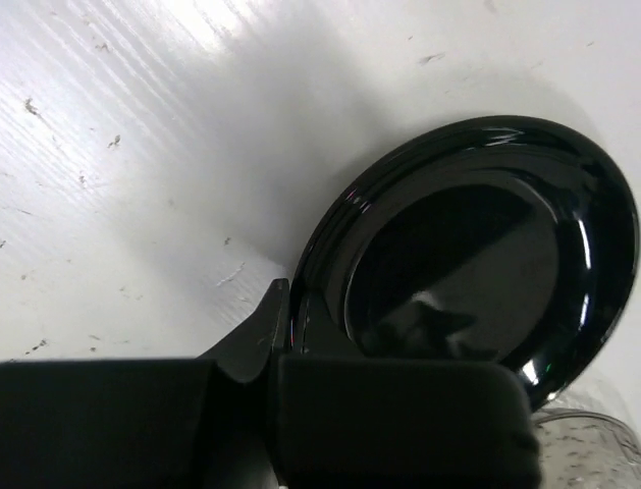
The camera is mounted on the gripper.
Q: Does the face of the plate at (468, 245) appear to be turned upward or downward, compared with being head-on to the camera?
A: Downward
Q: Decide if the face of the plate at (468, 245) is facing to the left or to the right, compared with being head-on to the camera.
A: To the right
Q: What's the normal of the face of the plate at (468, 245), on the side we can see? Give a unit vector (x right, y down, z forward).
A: [0.16, 0.38, -0.91]
